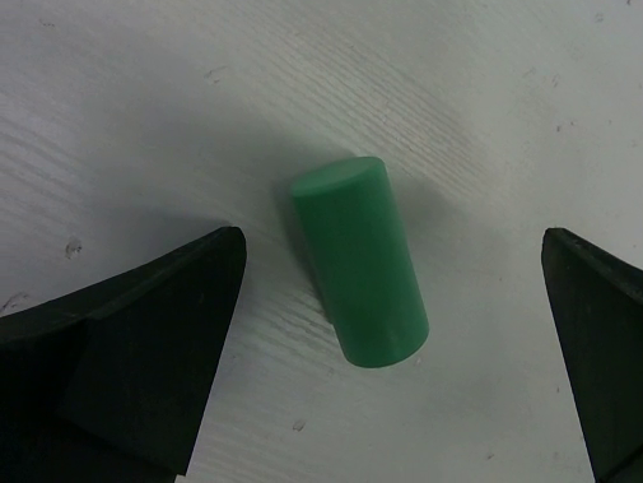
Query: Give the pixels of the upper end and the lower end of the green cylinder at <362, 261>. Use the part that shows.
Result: <332, 163> and <393, 363>
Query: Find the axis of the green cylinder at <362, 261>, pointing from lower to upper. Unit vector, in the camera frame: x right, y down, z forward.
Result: x=-0.30, y=-0.89, z=-0.34
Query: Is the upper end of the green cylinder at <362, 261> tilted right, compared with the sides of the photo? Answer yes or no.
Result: No
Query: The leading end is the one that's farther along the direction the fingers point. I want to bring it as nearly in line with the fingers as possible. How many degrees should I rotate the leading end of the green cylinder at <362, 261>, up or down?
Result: Turn it 58° down
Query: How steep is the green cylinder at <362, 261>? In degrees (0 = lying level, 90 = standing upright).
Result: 1°
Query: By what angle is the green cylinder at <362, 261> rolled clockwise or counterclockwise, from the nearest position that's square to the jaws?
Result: 17° counterclockwise
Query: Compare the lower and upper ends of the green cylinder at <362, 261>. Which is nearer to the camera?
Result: Upper
